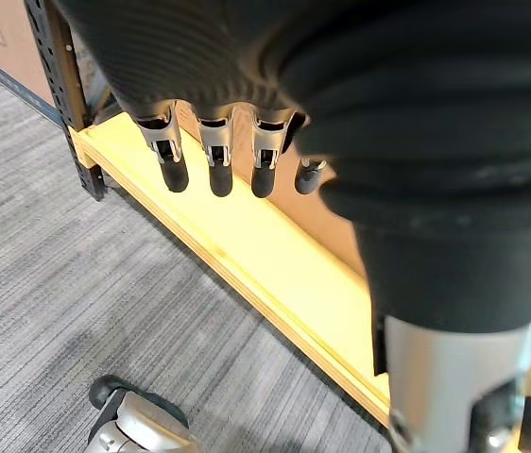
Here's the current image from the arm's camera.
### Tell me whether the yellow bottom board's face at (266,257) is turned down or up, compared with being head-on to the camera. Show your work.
Normal (right, down, forward): (0.32, -0.41, -0.86)
Result: up

